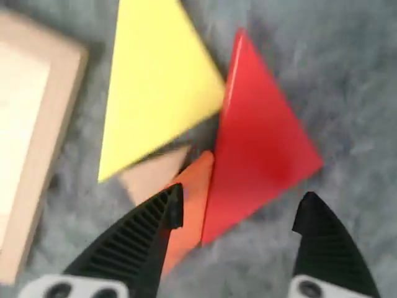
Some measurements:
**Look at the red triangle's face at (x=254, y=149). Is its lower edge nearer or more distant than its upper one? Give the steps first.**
Normal (right, down, forward): [0.07, 0.37, -0.93]
Result: more distant

